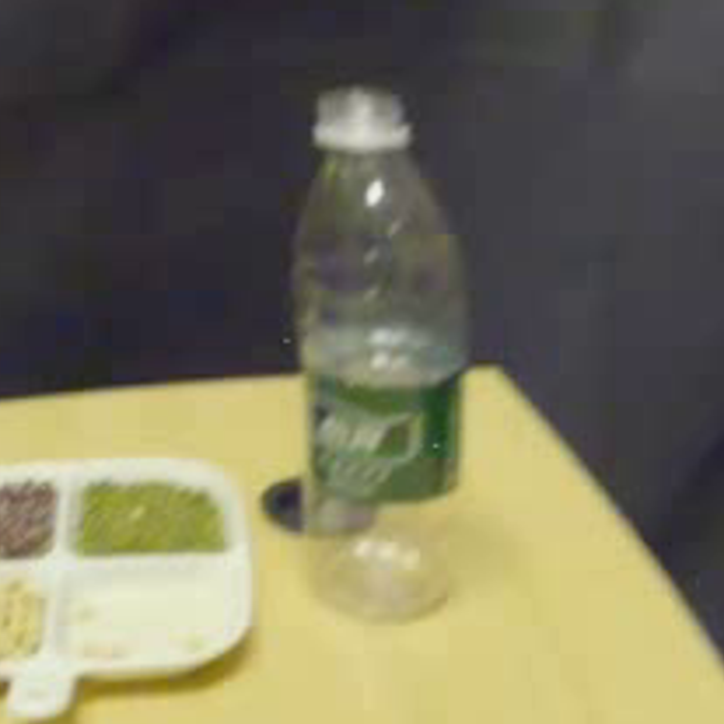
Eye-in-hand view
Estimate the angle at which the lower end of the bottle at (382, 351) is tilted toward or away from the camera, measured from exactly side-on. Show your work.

Ends: lower (375, 618); upper (356, 89)
Axis, upper to lower (right, down, forward): x=-0.02, y=0.93, z=0.37
Result: 23° away

